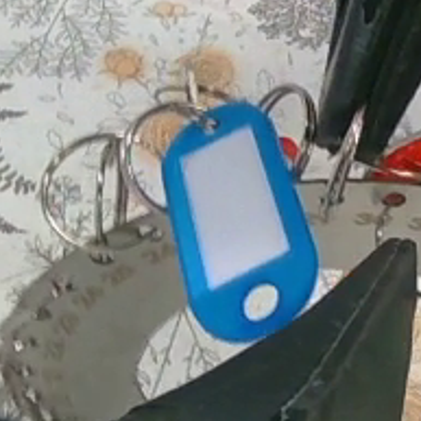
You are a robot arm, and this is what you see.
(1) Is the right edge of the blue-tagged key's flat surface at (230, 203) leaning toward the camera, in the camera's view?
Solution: Yes
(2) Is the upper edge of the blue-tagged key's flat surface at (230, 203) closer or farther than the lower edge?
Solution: Farther
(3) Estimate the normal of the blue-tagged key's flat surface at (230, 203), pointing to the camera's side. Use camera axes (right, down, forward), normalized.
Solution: [-0.44, -0.52, -0.73]
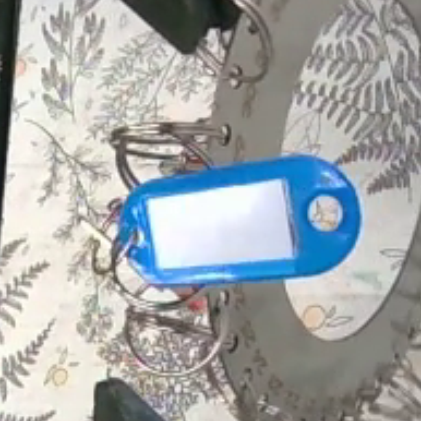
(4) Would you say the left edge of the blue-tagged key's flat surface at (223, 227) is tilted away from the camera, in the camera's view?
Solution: Yes
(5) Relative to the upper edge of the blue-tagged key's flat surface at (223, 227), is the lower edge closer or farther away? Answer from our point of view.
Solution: Farther away
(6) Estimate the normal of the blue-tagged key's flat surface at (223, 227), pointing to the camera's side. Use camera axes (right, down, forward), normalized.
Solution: [-0.35, 0.12, -0.93]
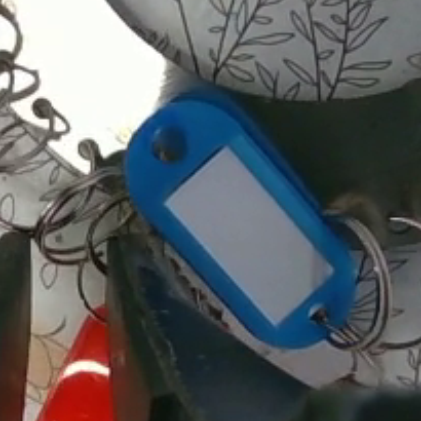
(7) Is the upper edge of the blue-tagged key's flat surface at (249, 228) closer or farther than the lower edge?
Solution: Closer
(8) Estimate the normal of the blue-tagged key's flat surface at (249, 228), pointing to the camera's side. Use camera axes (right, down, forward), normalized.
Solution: [0.02, 0.27, -0.96]
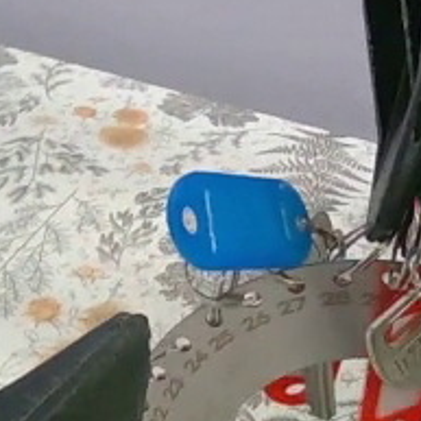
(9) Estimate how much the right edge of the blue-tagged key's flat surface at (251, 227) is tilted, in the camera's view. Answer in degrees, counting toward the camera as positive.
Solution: -32
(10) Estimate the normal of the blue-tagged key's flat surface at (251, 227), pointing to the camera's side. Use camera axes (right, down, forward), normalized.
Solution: [0.49, -0.13, -0.86]
